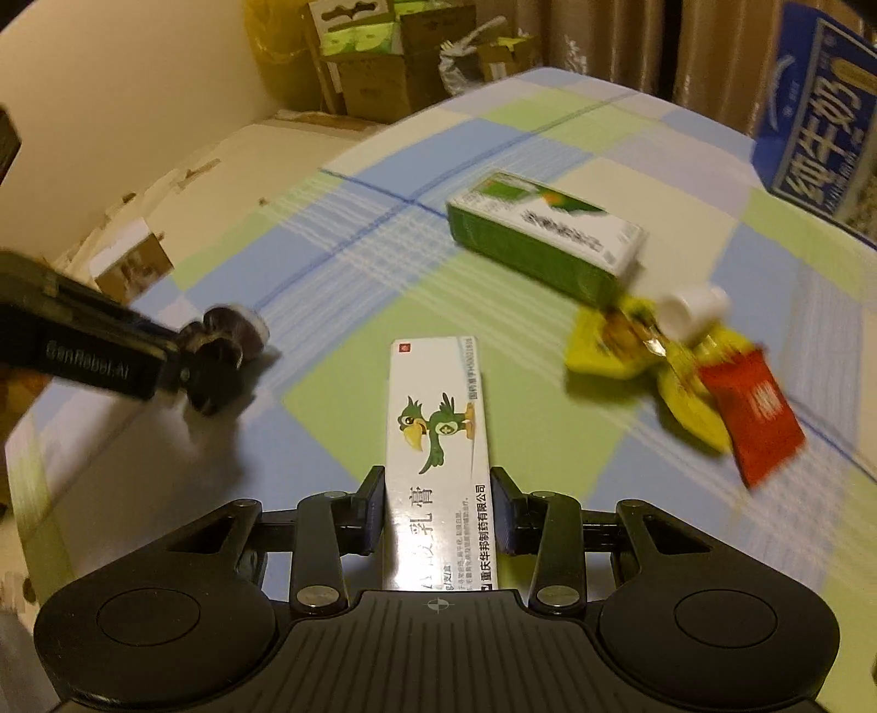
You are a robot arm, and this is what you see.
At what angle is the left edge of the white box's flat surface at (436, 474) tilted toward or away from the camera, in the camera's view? 3 degrees away.
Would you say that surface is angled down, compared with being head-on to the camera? No.
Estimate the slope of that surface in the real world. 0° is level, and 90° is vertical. 3 degrees.
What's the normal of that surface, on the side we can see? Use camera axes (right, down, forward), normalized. x=-0.04, y=-0.58, z=-0.81
